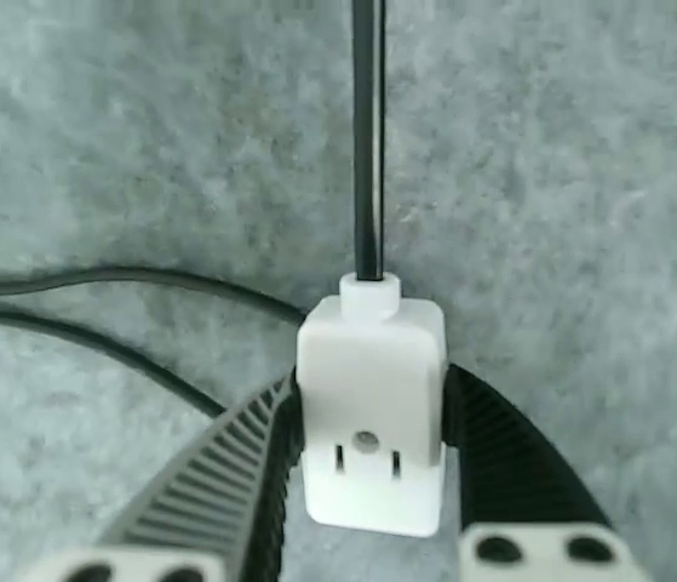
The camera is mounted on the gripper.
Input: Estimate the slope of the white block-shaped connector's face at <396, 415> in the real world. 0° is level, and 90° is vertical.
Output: 4°
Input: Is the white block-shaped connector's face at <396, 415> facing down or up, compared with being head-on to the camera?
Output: down
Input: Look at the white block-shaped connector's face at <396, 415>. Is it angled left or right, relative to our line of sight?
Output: left
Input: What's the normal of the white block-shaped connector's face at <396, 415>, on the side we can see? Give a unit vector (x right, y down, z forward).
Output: [-0.24, 0.33, -0.92]
